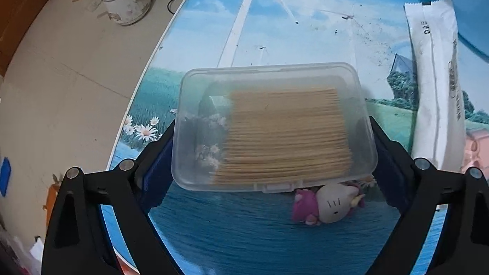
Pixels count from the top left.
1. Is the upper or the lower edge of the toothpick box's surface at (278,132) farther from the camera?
upper
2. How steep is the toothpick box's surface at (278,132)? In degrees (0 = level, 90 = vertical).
5 deg
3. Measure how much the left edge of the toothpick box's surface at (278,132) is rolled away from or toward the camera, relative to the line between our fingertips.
away by 3 deg
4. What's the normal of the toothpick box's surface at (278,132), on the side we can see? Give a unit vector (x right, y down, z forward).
(-0.16, -0.30, -0.94)
